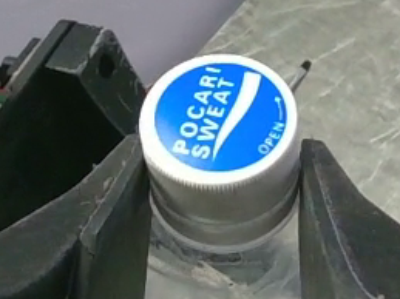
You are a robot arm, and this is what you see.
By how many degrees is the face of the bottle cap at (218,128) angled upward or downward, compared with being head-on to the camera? up by 30 degrees
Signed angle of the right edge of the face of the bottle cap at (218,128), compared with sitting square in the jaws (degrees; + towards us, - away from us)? 0
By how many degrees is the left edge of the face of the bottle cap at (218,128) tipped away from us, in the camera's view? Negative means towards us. 3
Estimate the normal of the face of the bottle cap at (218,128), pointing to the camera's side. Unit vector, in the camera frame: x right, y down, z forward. x=-0.07, y=-0.47, z=-0.88
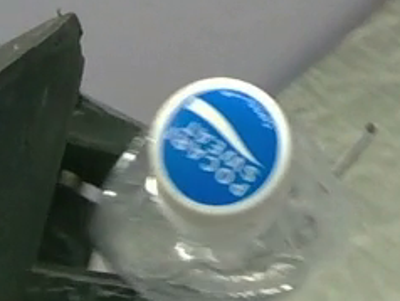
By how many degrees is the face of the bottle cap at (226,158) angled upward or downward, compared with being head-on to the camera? up by 3 degrees
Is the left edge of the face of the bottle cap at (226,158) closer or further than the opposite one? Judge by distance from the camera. further
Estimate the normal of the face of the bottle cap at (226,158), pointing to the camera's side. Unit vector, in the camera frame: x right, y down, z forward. x=-0.23, y=-0.06, z=-0.97
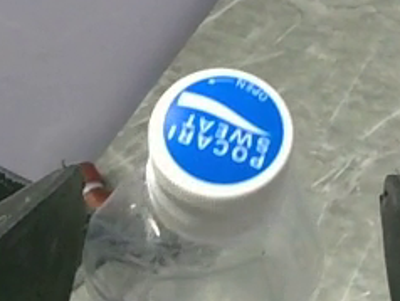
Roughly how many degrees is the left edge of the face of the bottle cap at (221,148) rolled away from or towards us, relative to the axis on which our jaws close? towards by 5 degrees
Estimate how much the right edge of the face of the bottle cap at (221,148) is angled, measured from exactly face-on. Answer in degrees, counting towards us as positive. -2
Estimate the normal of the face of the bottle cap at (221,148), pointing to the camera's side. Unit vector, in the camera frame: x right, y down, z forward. x=0.01, y=-0.20, z=-0.98
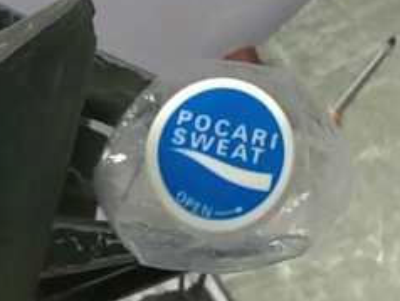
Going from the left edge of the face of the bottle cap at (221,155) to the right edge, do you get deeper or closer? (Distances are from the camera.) closer
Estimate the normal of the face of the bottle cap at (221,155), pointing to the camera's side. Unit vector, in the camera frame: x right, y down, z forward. x=-0.18, y=0.13, z=-0.98
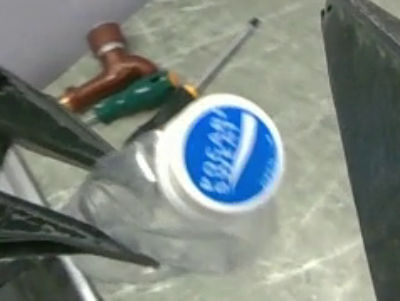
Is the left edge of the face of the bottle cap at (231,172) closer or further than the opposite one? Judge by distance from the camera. closer
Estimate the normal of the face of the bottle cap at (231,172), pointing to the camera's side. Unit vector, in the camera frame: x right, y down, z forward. x=0.25, y=0.08, z=-0.97
